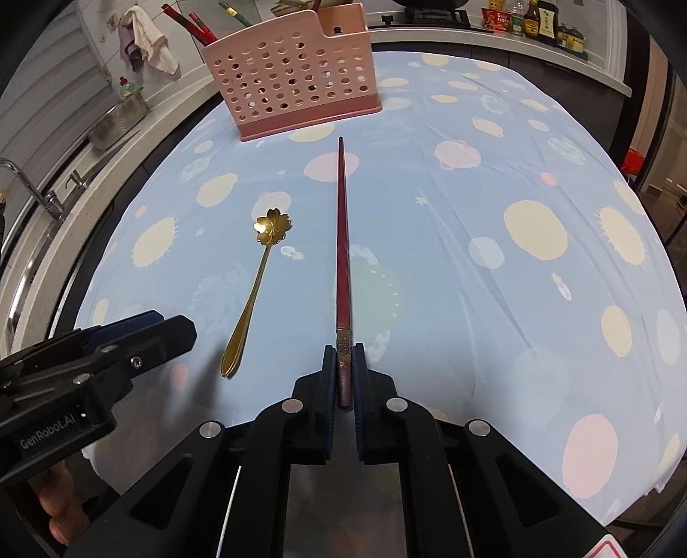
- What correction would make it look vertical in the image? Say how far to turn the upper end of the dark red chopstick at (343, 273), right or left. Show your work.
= Ends: upper (341, 137); lower (345, 410)
Result: Turn it right by 1 degree
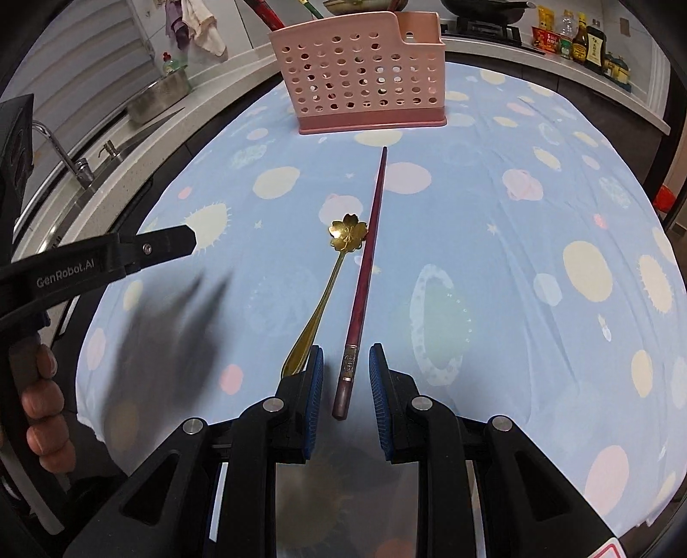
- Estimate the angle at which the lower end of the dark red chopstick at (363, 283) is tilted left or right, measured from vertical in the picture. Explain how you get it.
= Ends: lower (338, 420); upper (385, 146)
Result: Left by 10 degrees
